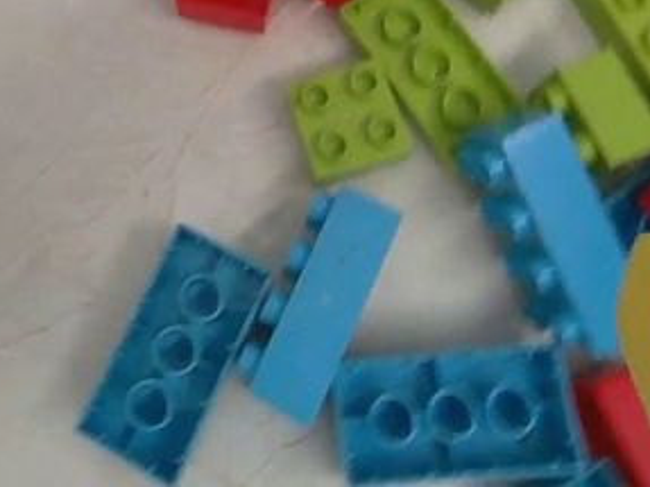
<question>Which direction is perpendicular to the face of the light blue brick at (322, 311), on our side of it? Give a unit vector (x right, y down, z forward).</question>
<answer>x=0.07, y=-0.12, z=-0.99</answer>
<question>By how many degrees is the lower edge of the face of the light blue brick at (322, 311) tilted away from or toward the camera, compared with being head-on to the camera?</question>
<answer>toward by 3 deg</answer>
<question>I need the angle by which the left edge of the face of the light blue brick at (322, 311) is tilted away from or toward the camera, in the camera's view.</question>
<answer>toward by 4 deg</answer>
